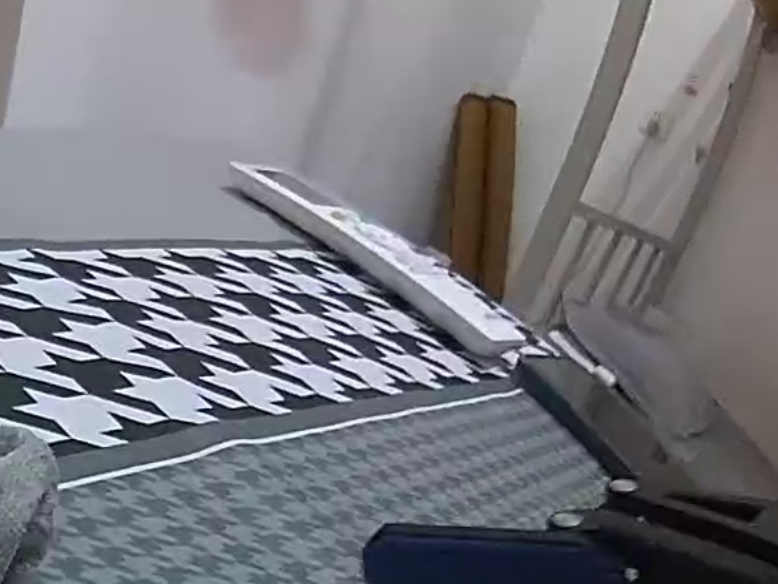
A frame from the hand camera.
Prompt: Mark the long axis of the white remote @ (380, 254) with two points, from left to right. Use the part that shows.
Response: (231, 162) and (521, 359)

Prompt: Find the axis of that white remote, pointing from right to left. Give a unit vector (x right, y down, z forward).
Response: (-0.76, -0.51, 0.40)

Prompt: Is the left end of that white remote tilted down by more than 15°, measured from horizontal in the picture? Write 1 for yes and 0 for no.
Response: 0

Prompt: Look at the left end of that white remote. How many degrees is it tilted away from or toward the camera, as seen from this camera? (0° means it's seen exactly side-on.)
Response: 27° away

